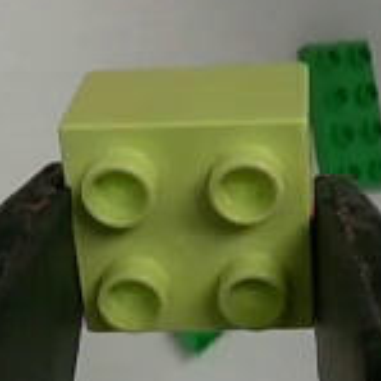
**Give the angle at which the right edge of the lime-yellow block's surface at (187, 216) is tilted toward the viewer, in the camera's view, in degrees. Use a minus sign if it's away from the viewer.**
5

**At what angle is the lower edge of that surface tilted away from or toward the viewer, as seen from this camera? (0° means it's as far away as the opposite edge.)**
Away by 26 degrees.

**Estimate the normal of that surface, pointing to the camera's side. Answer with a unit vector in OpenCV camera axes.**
x=-0.08, y=0.42, z=-0.91

